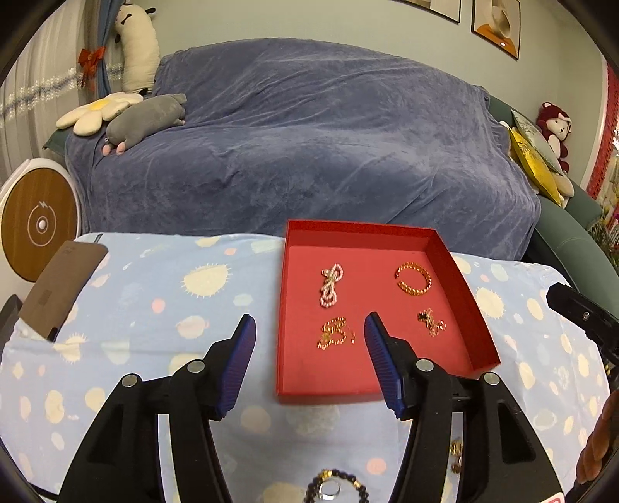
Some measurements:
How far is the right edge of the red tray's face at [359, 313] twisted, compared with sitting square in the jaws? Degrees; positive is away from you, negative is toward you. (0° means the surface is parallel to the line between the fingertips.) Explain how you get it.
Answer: Normal (right, down, forward): x=0.07, y=-0.74, z=-0.67
Line between the fingertips: x=1.00, y=0.01, z=0.01
Result: 3
